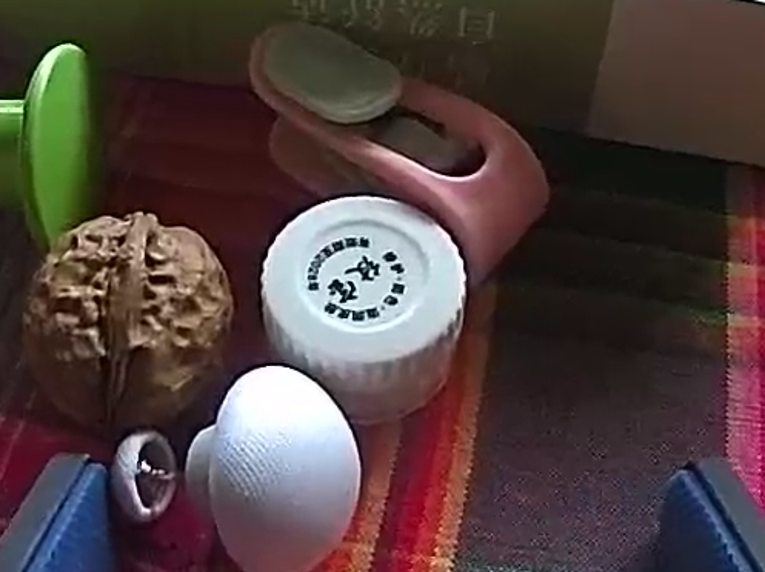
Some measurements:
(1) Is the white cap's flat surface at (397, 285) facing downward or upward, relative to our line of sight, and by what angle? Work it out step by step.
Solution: Normal (right, down, forward): x=0.01, y=-0.53, z=-0.85
Result: 32° upward
